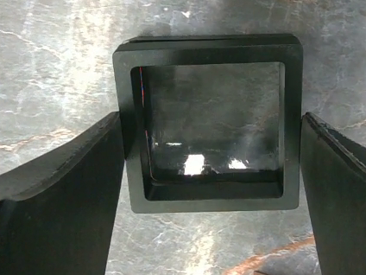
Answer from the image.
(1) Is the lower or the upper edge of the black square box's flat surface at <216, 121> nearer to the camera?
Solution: Upper.
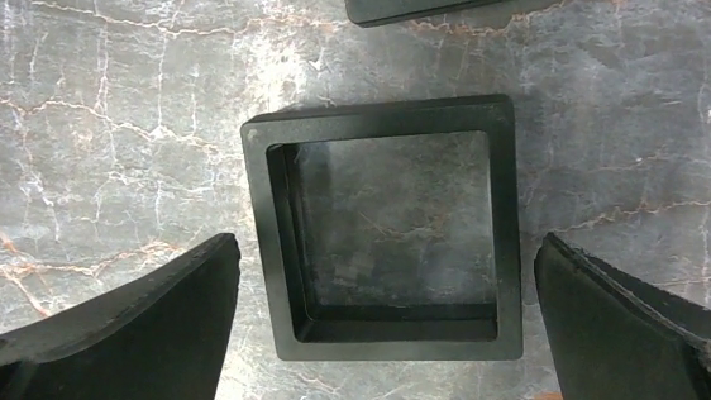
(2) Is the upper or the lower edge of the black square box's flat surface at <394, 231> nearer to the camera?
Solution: Upper.
